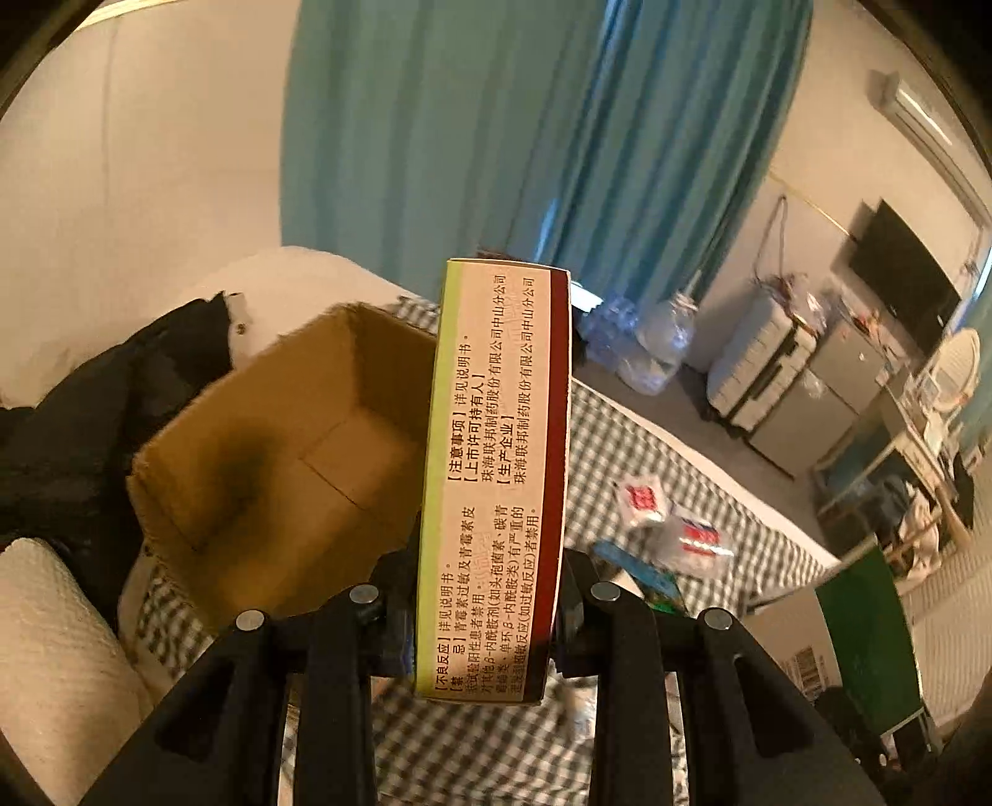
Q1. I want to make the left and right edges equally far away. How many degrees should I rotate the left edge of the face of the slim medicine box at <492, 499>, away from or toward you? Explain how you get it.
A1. Normal (right, down, forward): (0.05, -0.22, -0.97)
Result: turn it 2° away from me

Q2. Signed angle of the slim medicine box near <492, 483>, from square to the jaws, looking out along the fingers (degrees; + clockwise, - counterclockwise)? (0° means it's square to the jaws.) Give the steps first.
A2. Ends: upper <504, 259>; lower <477, 705>
Axis, lower to upper (right, down, forward): (0.06, -0.97, 0.23)
Fingers: (-0.05, -0.21, 0.98)
Result: 4

